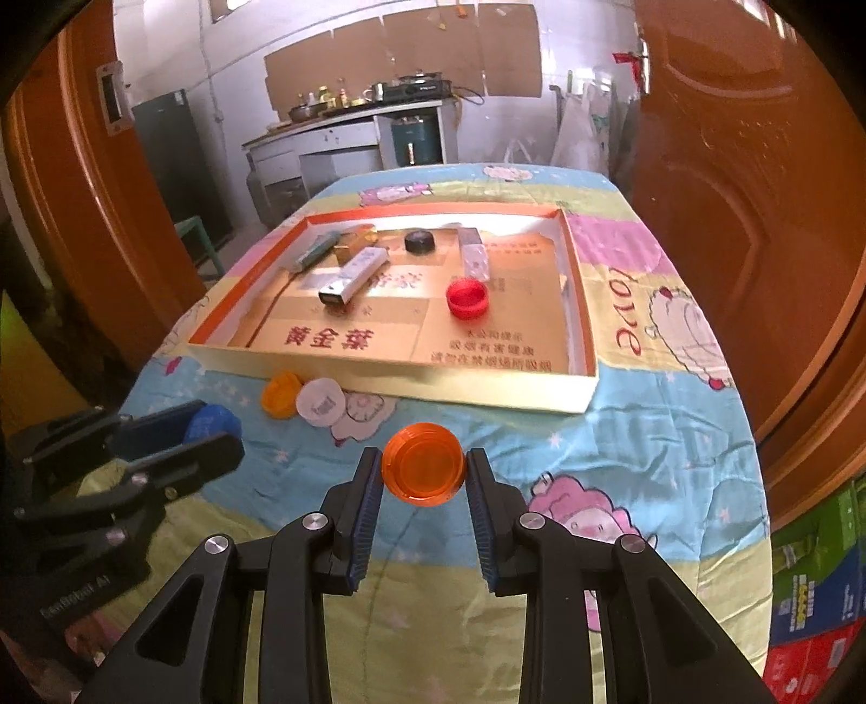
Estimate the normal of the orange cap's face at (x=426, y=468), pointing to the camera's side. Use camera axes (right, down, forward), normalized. [-0.23, -0.49, -0.84]
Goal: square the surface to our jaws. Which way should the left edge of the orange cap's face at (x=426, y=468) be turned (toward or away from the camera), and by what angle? Turn it 14° toward the camera.
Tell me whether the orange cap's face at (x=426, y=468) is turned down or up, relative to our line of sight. Up.
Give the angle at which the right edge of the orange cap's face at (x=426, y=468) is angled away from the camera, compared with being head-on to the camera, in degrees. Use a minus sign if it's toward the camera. -14
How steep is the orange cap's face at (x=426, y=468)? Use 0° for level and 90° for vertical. 16°.
